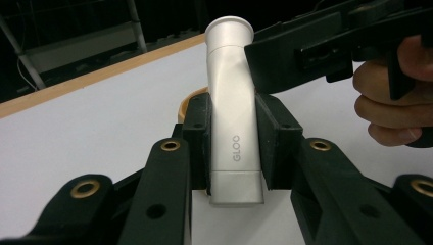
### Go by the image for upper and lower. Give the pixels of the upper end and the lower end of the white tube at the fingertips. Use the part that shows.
[227, 16] and [237, 204]

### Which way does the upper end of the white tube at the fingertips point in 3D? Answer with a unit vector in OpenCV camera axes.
x=-0.04, y=-0.97, z=0.22

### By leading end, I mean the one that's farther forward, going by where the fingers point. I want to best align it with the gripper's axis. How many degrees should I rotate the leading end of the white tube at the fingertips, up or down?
Turn it down by 60 deg

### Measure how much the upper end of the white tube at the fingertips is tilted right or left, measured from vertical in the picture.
Left by 3 deg

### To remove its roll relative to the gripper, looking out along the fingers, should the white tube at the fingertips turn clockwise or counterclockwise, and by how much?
Turn it clockwise by 2 deg

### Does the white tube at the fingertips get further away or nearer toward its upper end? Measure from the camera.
Further away

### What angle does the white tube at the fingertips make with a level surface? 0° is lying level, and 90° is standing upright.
37 deg

